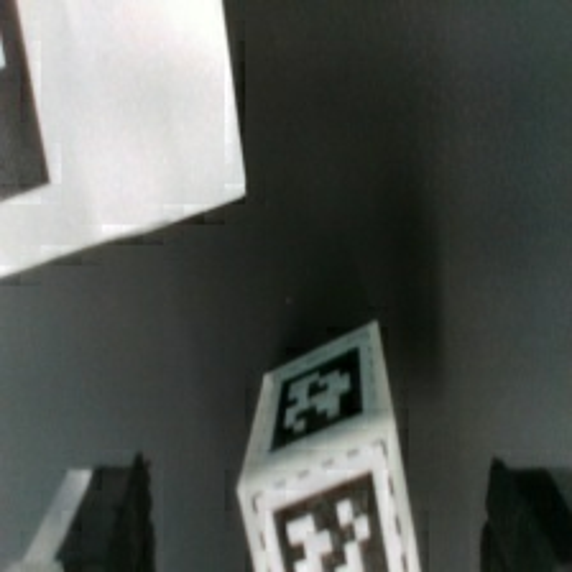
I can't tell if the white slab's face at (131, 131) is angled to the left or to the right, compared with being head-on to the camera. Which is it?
To the left.
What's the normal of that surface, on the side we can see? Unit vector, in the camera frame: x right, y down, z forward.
[-0.10, 0.29, -0.95]
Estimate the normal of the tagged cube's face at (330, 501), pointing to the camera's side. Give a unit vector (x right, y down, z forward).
[-0.11, 0.29, -0.95]
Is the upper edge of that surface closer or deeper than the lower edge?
Closer.
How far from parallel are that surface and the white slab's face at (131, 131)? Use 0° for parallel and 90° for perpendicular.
1°.
